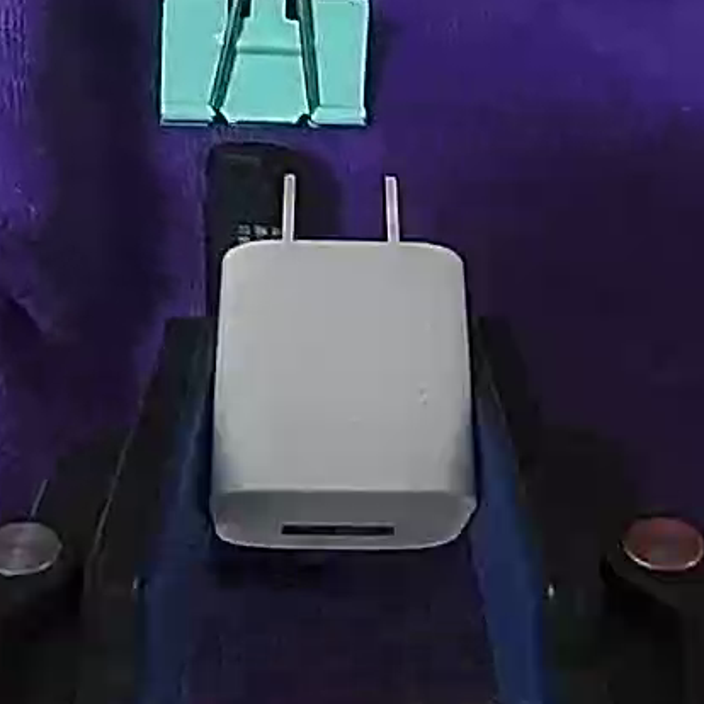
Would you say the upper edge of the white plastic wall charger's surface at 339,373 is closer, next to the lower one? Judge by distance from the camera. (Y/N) N
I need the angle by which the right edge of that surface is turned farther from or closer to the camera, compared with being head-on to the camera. 2° farther
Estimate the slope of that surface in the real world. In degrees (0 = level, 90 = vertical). 8°
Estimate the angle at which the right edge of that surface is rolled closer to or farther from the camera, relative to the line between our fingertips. 1° farther
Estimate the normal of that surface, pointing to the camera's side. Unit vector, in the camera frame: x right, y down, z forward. [0.04, -0.31, -0.95]
